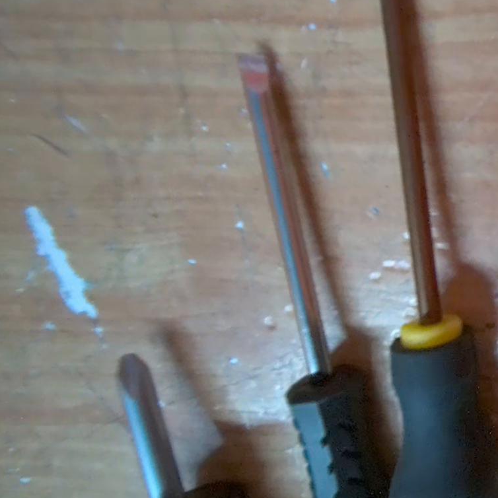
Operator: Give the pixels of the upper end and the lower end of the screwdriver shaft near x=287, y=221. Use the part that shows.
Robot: x=249, y=55 and x=322, y=376
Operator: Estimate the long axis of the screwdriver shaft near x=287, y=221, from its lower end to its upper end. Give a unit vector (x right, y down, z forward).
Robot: (-0.21, -0.98, -0.07)
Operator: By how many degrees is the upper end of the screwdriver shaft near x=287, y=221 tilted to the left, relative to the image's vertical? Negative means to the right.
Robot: 13
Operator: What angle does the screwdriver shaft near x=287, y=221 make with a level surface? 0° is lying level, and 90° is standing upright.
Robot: 4°
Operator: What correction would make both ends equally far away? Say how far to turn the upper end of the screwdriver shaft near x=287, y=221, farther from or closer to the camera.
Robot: turn it 3° farther from the camera
